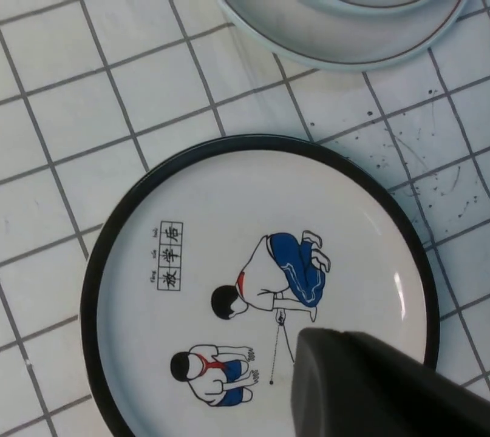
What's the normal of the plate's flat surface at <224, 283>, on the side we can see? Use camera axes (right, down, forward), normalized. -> [0.35, -0.07, -0.93]
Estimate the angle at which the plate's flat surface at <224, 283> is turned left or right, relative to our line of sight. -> right by 18 degrees
